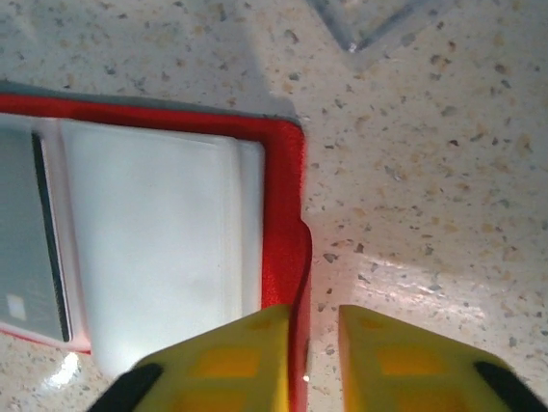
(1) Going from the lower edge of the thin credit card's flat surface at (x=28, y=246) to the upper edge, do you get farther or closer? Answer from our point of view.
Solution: closer
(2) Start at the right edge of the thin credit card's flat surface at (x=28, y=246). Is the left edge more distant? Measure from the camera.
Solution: yep
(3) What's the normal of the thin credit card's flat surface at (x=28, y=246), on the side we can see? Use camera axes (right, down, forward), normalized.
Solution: x=-0.37, y=0.31, z=-0.87
